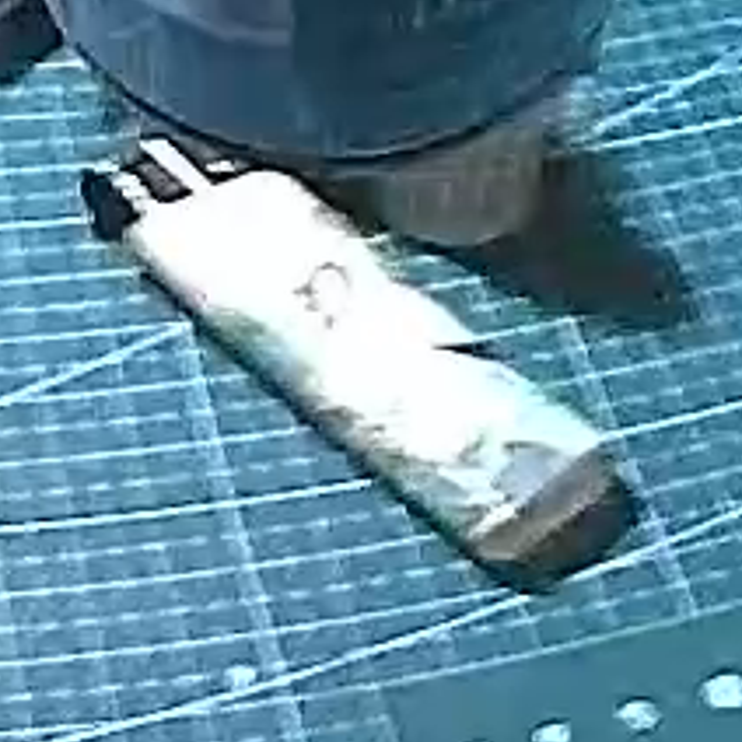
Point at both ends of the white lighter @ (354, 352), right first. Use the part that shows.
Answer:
(595, 549) and (123, 141)
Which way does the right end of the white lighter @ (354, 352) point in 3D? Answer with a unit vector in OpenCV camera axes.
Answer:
x=0.68, y=0.65, z=-0.33
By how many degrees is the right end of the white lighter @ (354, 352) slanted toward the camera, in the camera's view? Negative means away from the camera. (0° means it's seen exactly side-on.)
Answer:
20
